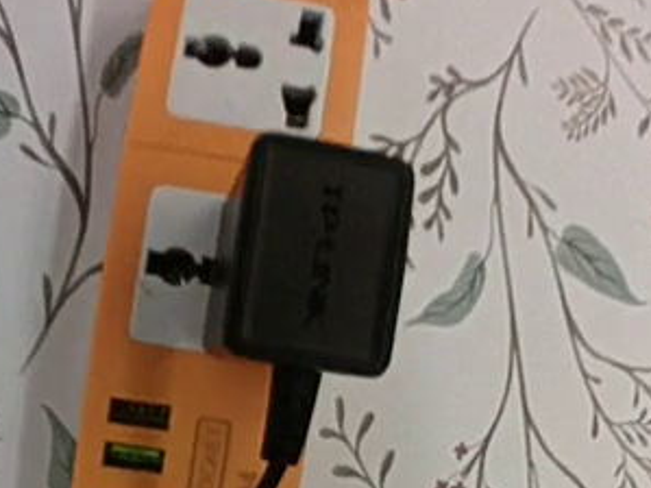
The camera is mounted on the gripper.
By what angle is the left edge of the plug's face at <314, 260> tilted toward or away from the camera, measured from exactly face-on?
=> Toward by 10°.
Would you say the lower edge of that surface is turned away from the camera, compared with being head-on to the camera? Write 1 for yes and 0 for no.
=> 0
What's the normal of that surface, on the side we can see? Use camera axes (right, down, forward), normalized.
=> (0.19, -0.16, -0.97)
